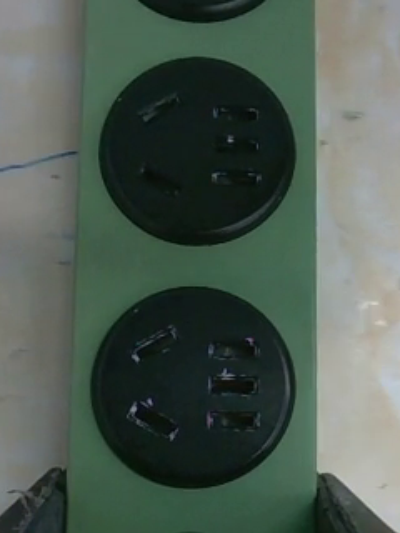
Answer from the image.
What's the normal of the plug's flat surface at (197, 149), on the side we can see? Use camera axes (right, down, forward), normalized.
x=0.09, y=-0.29, z=-0.95

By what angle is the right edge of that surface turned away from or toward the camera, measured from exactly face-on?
away from the camera by 6°

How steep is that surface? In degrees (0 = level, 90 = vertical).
3°

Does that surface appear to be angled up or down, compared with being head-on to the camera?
up

